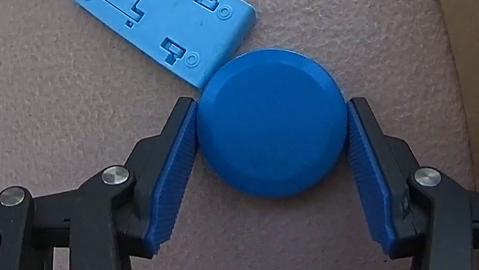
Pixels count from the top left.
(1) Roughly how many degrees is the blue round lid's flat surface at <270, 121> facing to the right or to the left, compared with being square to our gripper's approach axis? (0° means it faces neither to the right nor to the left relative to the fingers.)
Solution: left by 4°
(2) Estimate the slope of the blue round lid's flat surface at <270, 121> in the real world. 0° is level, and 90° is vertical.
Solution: 4°
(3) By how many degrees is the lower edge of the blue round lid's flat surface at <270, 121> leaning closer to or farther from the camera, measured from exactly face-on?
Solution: closer by 3°
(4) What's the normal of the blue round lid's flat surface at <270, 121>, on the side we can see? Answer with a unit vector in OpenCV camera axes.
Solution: [-0.14, -0.01, -0.99]
